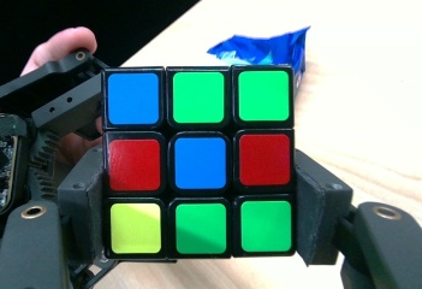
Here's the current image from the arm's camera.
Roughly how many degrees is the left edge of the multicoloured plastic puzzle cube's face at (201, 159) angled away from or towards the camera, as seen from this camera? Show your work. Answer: Normal (right, down, forward): x=0.17, y=0.06, z=-0.98
Result: 8 deg towards
